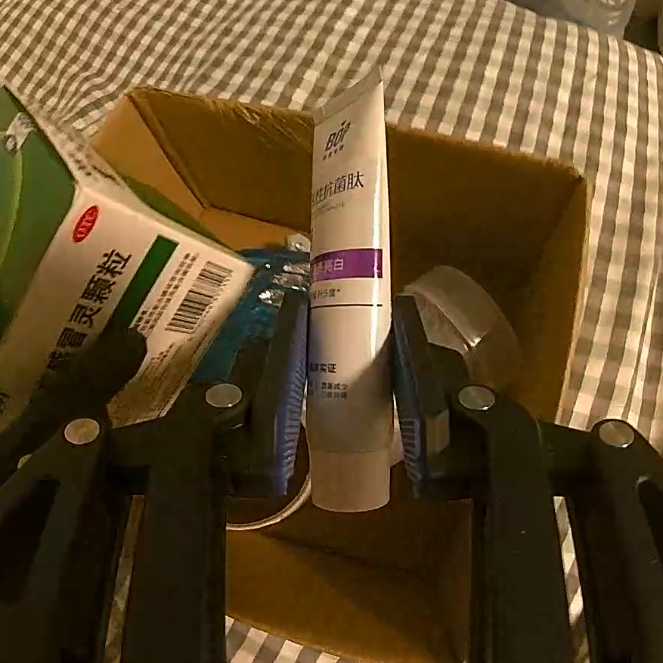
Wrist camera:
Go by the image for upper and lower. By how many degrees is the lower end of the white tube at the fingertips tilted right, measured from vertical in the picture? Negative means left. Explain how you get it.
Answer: Ends: lower [343, 512]; upper [352, 70]
Result: -1
